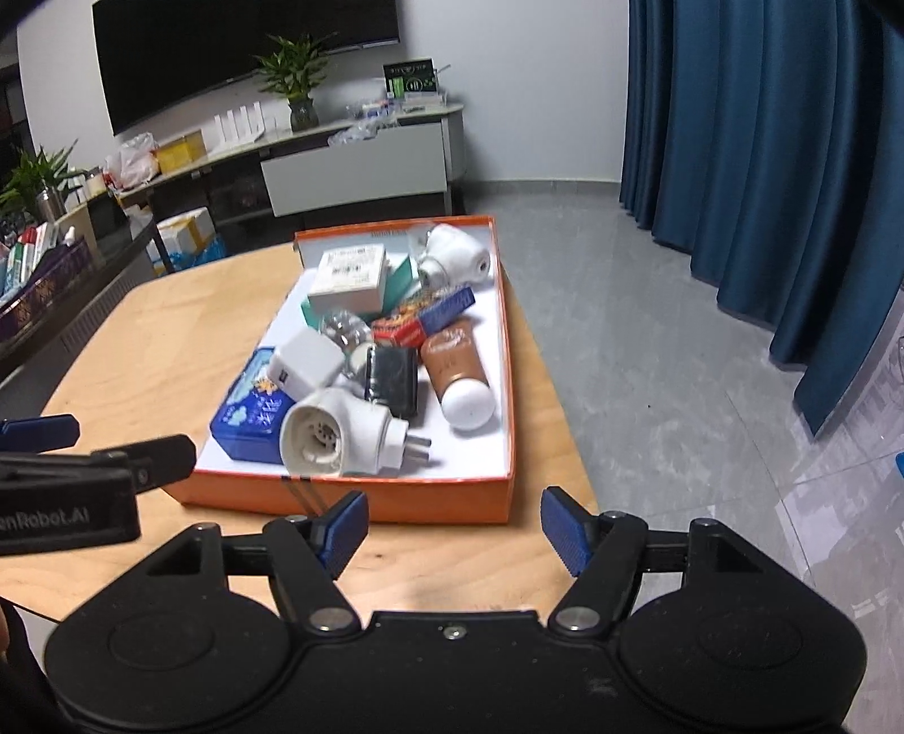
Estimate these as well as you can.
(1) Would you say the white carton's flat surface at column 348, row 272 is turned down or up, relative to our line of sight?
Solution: Up
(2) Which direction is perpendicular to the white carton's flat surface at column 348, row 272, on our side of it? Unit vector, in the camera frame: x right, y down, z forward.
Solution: (-0.05, -0.74, -0.67)
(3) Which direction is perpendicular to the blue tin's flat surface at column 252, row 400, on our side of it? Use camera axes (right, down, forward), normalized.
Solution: (-0.06, -0.75, -0.66)
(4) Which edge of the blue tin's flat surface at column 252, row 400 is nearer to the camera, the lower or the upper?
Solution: Lower
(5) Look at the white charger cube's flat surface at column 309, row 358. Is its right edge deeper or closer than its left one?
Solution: Deeper
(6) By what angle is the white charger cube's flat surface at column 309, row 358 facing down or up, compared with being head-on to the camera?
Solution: 36° up
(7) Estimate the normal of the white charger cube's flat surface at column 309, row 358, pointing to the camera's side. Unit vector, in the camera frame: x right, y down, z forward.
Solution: (0.50, -0.55, -0.67)
